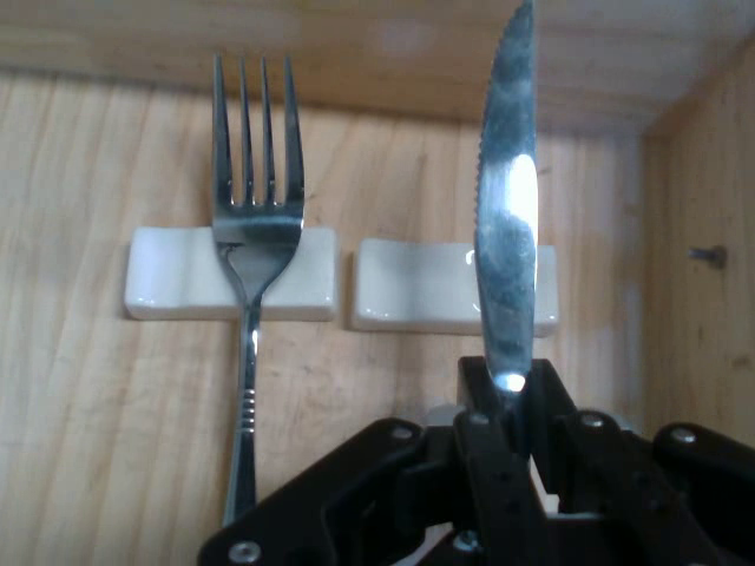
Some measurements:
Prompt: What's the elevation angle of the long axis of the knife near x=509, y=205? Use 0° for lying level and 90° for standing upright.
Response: 25 deg

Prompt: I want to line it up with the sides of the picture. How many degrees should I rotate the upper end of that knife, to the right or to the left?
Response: turn it left by 1 deg

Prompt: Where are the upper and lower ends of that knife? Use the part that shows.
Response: x=512, y=1 and x=507, y=396

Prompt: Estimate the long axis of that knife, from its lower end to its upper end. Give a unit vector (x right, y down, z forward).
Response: [-0.01, -0.99, -0.13]

